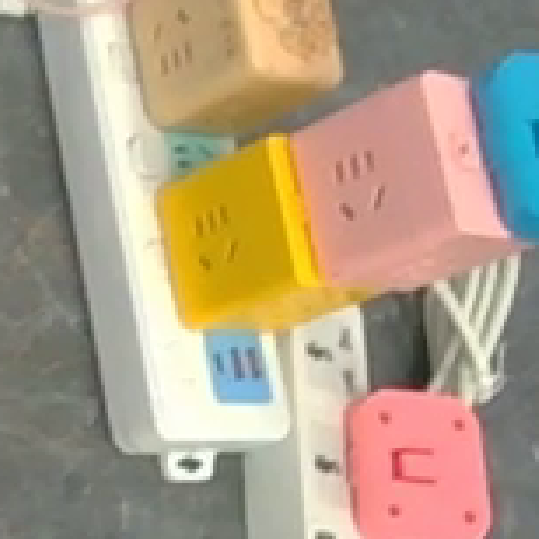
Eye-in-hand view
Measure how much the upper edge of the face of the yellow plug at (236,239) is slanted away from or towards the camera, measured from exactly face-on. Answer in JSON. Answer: {"direction": "away", "degrees": 4}
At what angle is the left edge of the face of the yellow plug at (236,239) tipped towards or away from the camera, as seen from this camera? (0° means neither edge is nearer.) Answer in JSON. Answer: {"direction": "away", "degrees": 40}
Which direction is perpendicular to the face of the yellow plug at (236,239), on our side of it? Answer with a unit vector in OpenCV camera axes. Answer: (-0.62, -0.05, -0.78)
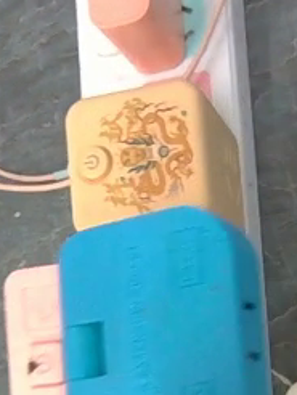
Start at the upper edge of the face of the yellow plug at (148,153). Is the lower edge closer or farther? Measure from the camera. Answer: Closer.
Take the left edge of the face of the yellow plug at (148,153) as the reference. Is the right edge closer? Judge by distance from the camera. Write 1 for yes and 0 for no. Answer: 1
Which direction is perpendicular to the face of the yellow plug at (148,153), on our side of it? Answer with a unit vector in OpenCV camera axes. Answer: (-0.37, -0.26, -0.89)
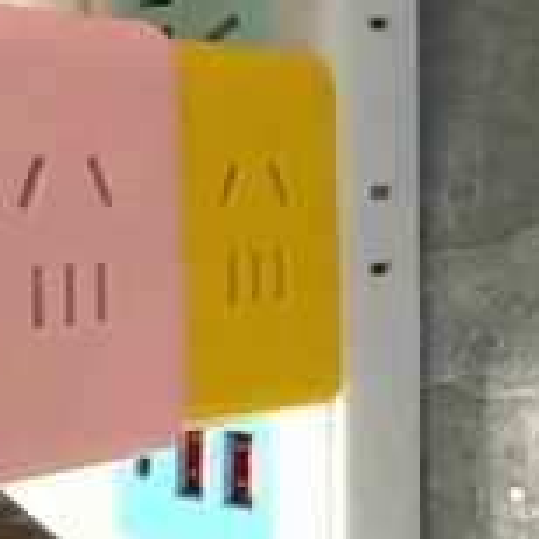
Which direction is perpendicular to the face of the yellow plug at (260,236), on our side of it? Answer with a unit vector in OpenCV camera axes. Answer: (0.86, 0.05, -0.50)
